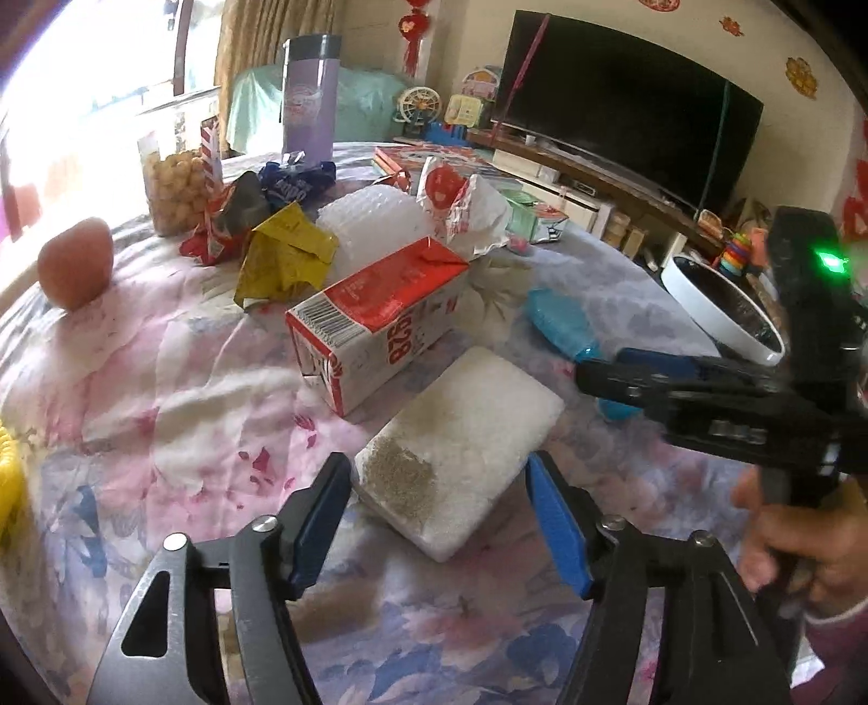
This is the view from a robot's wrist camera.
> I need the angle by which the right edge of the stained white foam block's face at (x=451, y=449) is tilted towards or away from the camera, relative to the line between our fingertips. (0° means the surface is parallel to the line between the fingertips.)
away from the camera by 2 degrees
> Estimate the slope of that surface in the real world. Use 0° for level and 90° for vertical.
7 degrees
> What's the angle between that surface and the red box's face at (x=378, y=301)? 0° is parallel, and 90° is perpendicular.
10 degrees
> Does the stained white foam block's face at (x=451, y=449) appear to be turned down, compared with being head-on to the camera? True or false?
false
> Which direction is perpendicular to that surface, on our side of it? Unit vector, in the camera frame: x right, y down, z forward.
x=0.04, y=-0.64, z=-0.77
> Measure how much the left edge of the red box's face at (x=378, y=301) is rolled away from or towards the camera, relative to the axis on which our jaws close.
towards the camera by 11 degrees
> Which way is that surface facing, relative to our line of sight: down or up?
up
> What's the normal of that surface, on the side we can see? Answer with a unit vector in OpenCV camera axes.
x=0.19, y=-0.56, z=-0.81
